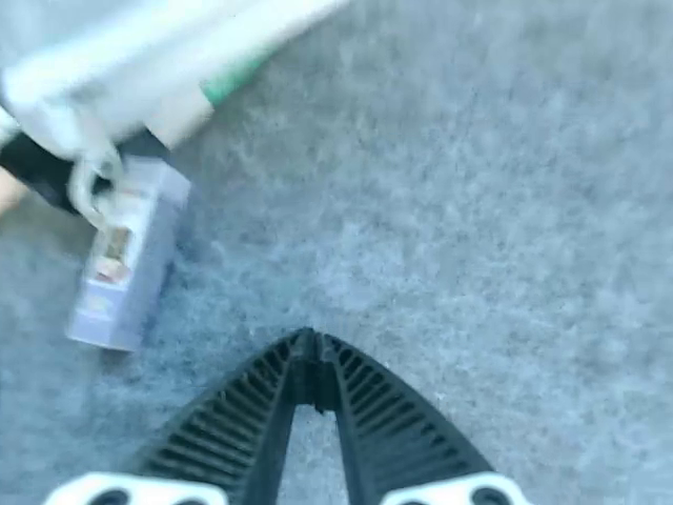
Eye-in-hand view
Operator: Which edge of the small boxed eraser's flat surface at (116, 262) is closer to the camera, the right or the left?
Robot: Right
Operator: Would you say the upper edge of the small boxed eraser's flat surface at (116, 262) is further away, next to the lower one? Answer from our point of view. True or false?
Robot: True
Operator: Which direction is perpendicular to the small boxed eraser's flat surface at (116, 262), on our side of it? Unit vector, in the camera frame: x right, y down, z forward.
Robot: (-0.25, -0.26, -0.93)
